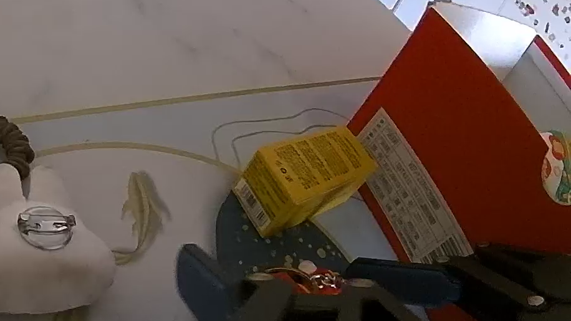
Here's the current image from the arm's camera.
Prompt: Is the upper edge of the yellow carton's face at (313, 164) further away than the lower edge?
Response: yep

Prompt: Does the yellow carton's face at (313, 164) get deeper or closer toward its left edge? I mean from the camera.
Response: closer

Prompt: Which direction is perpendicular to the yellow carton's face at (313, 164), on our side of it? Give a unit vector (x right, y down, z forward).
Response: x=0.50, y=-0.59, z=-0.63

